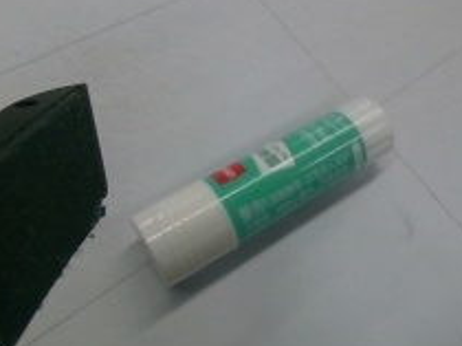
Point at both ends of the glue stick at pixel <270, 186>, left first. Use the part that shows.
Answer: <147, 257> and <387, 118>
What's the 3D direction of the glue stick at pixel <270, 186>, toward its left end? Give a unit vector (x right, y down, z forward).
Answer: (-0.85, 0.47, -0.24)
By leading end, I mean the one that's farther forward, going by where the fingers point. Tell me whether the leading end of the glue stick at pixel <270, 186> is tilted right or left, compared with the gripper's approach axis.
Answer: Right
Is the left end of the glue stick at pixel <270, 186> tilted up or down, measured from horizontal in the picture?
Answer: Down
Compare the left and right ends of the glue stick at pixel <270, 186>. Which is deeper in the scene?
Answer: Right
